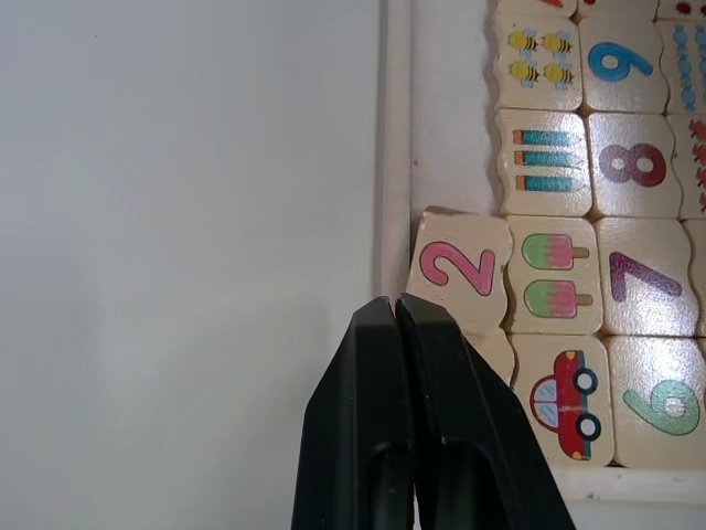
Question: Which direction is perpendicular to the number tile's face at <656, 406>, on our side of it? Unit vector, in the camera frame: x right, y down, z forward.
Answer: (0.02, -0.21, -0.98)

